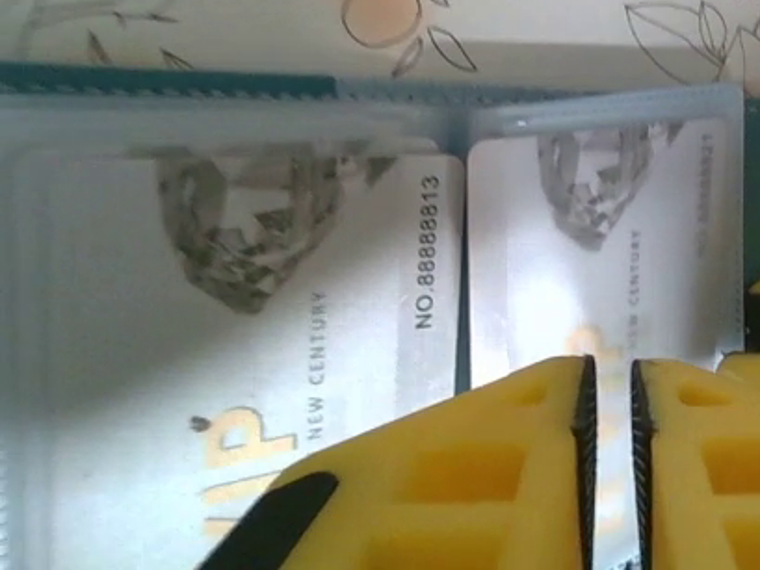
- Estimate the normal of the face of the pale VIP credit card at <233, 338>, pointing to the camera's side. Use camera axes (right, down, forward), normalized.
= [0.22, 0.29, -0.93]
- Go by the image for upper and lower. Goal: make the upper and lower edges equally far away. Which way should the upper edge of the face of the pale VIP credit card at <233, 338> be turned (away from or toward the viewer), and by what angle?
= Turn it 20° away from the viewer.
